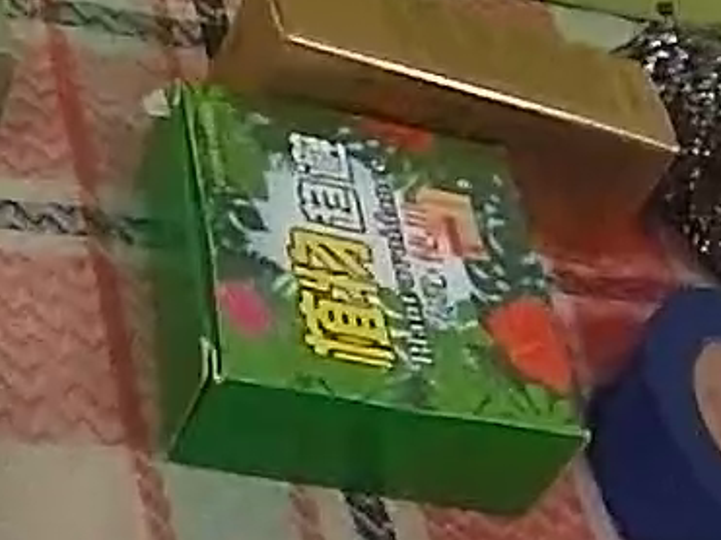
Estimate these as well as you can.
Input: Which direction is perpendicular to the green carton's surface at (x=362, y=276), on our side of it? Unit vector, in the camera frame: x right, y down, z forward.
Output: (0.43, -0.64, -0.63)
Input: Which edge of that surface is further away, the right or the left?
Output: The right edge.
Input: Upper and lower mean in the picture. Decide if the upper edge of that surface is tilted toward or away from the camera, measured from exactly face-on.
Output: Away from the camera.
